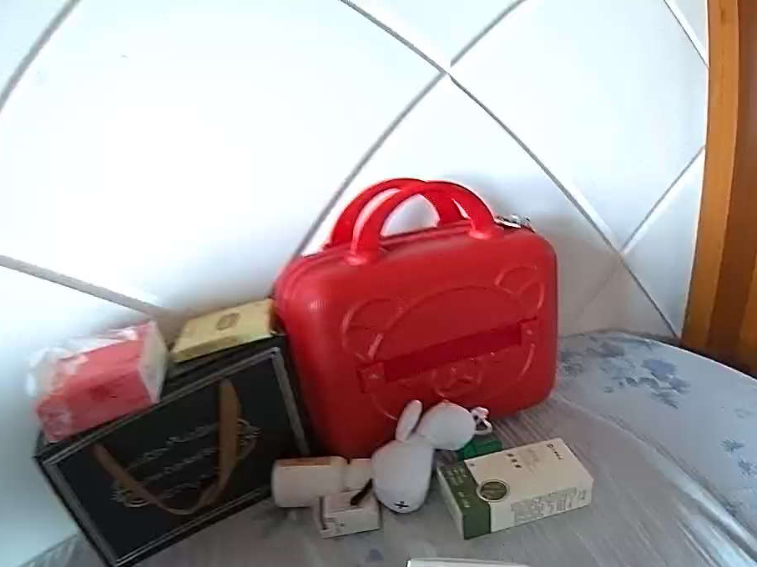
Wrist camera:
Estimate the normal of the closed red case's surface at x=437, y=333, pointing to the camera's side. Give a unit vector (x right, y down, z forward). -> x=0.36, y=0.18, z=-0.92
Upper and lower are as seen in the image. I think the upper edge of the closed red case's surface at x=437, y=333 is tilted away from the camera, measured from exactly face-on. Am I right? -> no
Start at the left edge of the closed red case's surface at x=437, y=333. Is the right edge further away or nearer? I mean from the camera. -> further away
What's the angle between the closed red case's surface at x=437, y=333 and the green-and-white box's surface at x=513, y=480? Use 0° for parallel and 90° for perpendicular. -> 85°
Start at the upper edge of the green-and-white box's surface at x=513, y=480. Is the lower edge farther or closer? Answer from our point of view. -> closer
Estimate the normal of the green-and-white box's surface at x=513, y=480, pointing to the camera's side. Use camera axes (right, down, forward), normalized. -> x=-0.14, y=-0.93, z=-0.33
